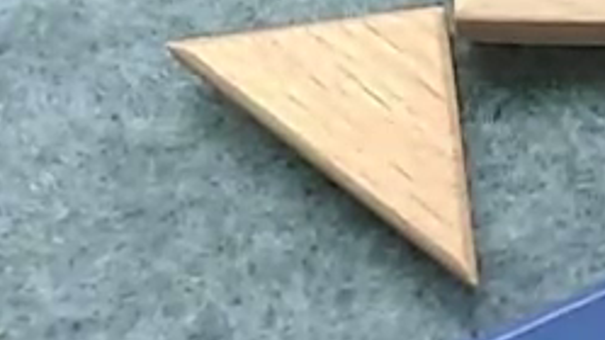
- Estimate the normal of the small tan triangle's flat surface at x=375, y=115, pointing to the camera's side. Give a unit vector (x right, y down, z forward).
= [-0.19, -0.19, -0.96]
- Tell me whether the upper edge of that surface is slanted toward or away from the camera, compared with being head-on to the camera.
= away
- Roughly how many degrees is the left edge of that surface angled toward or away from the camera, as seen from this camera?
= away by 7 deg
